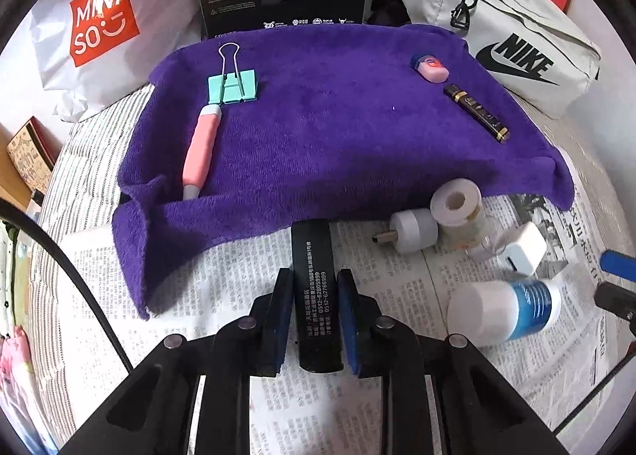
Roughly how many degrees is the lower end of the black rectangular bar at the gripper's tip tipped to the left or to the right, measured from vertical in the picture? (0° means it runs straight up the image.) to the right by 4 degrees
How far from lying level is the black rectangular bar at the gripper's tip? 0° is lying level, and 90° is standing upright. 2 degrees
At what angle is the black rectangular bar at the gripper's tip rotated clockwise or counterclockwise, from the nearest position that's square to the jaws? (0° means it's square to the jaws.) counterclockwise by 5 degrees
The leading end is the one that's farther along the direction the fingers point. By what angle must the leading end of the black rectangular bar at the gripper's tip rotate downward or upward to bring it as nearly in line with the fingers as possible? turn it downward by 52 degrees
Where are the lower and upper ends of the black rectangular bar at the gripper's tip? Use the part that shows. <321, 373> and <309, 220>
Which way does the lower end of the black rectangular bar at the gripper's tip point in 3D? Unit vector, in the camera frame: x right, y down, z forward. x=0.08, y=0.94, z=-0.33
